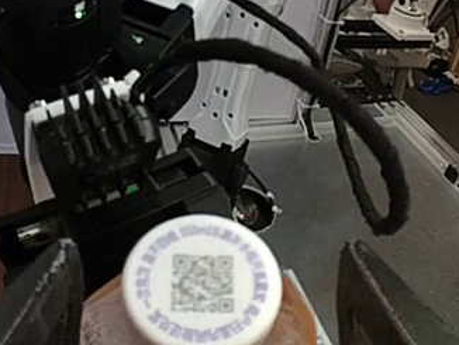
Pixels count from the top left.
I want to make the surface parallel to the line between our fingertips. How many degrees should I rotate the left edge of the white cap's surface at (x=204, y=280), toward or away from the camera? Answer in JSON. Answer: {"turn": "away", "degrees": 5}
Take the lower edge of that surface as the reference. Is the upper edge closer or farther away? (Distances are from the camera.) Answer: farther away
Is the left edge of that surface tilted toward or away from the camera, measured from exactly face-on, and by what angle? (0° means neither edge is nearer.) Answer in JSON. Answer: {"direction": "toward", "degrees": 5}
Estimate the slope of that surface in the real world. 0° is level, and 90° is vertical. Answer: 18°
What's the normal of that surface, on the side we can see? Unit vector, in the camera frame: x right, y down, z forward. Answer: (0.12, -0.52, -0.85)
